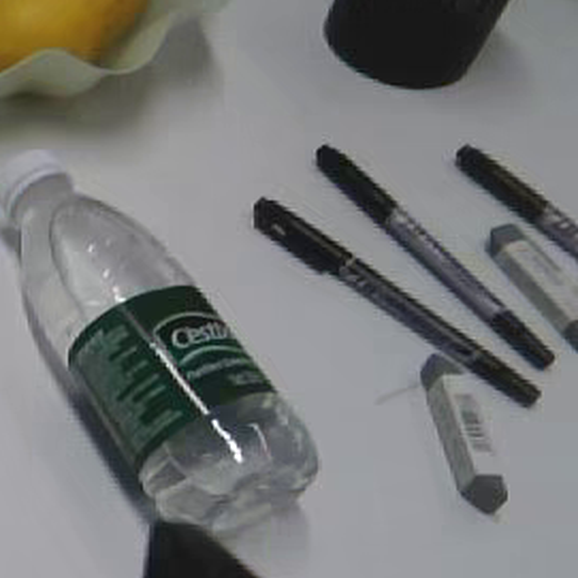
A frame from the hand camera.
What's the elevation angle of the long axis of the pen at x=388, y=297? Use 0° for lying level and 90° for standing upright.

1 deg

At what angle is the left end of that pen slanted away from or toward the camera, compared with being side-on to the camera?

7 deg away from the camera

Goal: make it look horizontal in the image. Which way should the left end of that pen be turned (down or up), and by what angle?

Turn it 35 deg down

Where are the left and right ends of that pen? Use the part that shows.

x=255, y=205 and x=535, y=400

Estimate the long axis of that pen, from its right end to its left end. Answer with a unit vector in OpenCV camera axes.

(-0.77, -0.61, 0.18)

